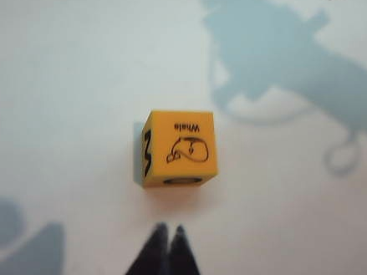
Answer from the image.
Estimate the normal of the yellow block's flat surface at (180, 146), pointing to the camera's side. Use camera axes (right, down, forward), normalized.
[0.24, -0.26, -0.93]
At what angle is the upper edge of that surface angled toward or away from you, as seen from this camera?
Away by 14°
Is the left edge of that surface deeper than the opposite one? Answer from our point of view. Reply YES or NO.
NO
